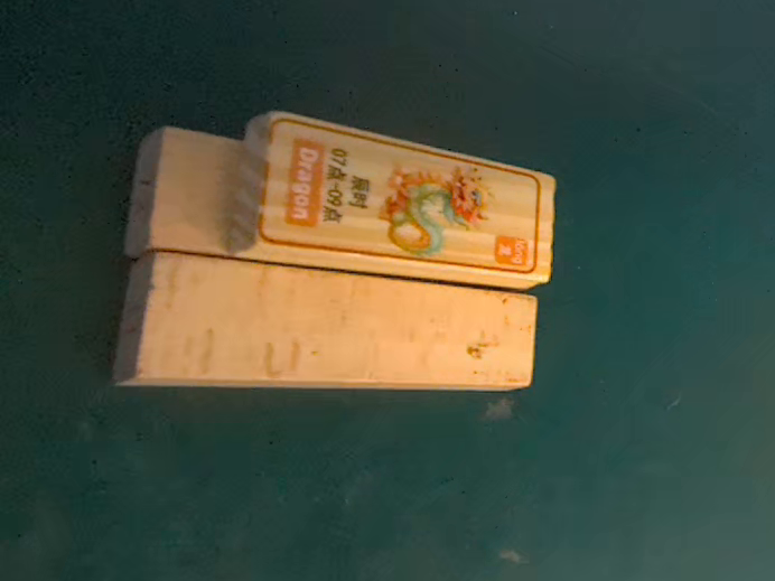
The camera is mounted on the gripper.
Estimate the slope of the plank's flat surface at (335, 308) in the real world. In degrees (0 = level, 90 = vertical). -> 3 degrees
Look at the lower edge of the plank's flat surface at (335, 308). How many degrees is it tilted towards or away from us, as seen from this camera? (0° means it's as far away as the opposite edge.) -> towards us by 5 degrees
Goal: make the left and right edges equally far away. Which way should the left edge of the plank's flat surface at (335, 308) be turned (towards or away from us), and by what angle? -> turn it away from us by 17 degrees
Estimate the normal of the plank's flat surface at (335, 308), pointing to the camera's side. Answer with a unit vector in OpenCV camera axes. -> x=0.33, y=-0.10, z=-0.94
